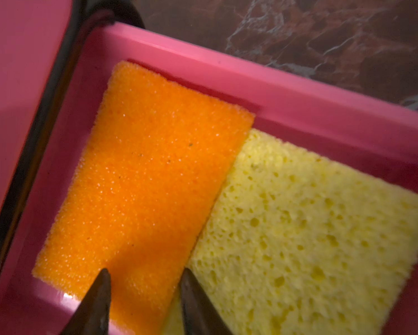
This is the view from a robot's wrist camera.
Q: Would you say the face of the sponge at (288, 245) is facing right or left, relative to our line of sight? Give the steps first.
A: Normal (right, down, forward): x=0.18, y=-0.06, z=-0.98
Result: right
